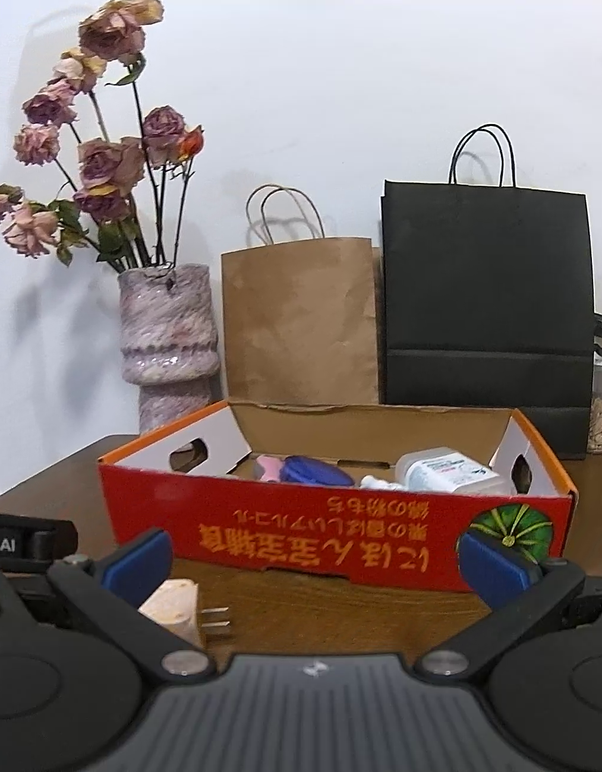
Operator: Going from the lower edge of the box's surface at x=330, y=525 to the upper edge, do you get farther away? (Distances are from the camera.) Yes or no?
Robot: No
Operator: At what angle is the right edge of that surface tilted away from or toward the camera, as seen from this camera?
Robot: 15 deg toward the camera
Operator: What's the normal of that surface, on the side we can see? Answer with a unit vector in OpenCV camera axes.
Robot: x=-0.29, y=0.21, z=-0.93
